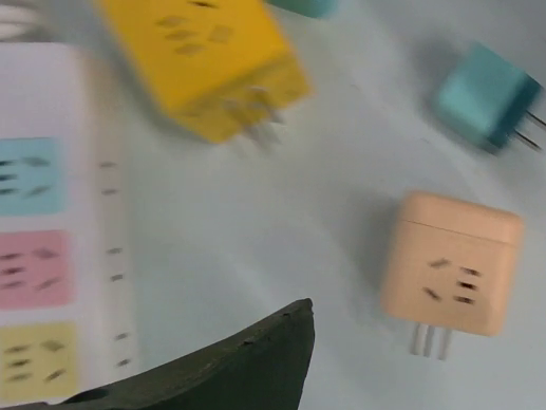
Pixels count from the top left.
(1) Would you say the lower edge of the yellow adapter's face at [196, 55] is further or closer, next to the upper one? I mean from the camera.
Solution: Closer
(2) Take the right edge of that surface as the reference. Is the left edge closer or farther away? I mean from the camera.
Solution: Farther away
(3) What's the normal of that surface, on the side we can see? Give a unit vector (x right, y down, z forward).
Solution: [-0.21, -0.08, -0.97]
